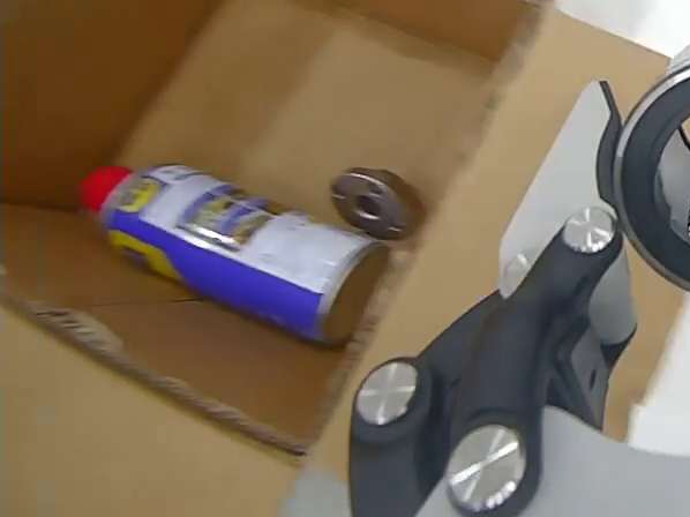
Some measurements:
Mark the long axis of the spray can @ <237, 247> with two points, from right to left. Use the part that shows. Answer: <370, 303> and <88, 177>
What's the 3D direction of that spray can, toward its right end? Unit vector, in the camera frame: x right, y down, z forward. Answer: x=0.81, y=0.41, z=-0.42
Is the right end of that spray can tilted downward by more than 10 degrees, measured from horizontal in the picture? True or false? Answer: true
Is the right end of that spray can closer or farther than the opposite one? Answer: closer
